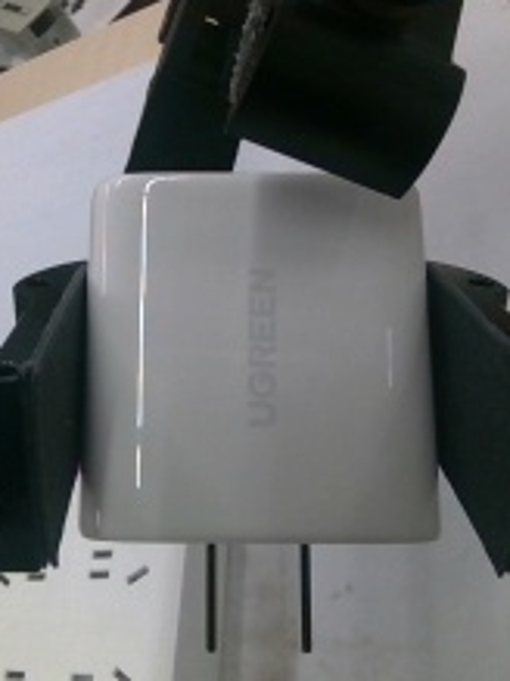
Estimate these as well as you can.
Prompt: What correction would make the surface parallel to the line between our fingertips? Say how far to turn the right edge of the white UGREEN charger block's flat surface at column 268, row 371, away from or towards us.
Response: turn it 1° away from us

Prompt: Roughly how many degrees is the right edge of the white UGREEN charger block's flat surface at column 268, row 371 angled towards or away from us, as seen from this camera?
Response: 5° away

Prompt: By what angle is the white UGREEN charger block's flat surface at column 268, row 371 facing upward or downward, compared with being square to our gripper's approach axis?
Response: 26° up

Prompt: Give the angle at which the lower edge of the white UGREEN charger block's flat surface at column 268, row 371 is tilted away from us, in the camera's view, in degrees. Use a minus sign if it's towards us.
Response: -3

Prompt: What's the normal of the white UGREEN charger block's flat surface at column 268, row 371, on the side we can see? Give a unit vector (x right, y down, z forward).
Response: [0.07, -0.09, -0.99]

